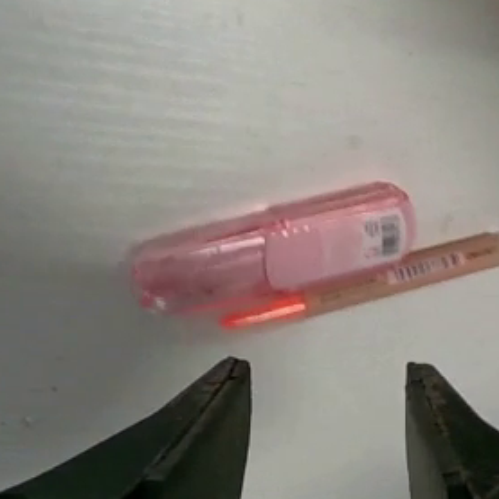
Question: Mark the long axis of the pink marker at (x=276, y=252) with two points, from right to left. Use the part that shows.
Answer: (x=414, y=219) and (x=134, y=286)

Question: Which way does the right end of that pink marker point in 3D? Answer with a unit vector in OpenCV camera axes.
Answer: (0.96, -0.23, 0.16)

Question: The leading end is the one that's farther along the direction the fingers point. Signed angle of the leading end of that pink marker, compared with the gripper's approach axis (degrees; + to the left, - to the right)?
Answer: -68

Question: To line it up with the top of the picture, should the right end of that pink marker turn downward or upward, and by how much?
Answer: Turn it 13 degrees down

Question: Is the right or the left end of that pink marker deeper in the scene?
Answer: Right

